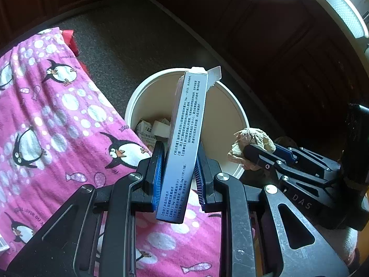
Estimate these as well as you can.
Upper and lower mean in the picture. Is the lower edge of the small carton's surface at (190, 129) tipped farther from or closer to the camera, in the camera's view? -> closer to the camera
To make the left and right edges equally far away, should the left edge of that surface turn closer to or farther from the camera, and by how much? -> turn it farther from the camera by 3 deg
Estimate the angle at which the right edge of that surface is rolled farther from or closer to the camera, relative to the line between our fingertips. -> closer to the camera by 1 deg
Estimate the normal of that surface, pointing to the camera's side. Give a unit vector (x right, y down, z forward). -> [0.02, -0.19, -0.98]
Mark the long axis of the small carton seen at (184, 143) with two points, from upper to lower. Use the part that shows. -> (198, 62) and (169, 222)
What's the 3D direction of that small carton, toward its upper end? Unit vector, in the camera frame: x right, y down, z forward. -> [0.17, -0.97, 0.18]
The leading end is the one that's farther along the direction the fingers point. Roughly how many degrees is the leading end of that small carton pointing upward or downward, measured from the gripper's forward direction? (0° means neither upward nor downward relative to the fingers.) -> upward by 54 deg
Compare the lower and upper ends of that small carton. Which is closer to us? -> the lower end
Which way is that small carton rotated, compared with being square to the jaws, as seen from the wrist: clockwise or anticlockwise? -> clockwise
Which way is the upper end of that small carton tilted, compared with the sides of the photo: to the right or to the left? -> to the right
